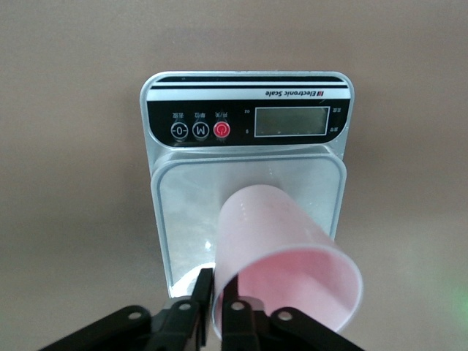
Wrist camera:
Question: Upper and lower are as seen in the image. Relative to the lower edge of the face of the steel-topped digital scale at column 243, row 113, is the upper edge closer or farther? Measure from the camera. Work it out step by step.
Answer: Normal (right, down, forward): x=0.14, y=0.38, z=-0.91
Result: Closer.

